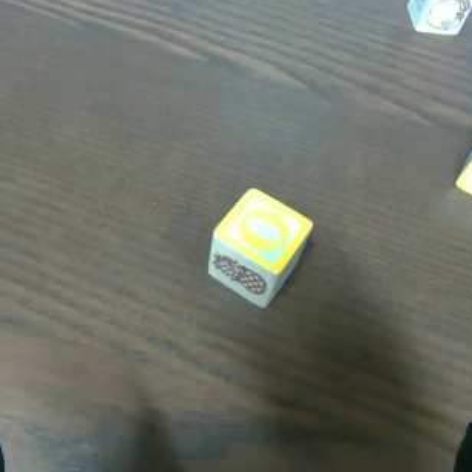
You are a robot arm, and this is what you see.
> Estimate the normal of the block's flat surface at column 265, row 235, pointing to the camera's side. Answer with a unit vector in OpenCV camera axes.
x=0.11, y=-0.53, z=-0.84
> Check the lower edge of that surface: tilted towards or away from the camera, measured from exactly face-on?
Towards.
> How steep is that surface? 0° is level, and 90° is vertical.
2 degrees.
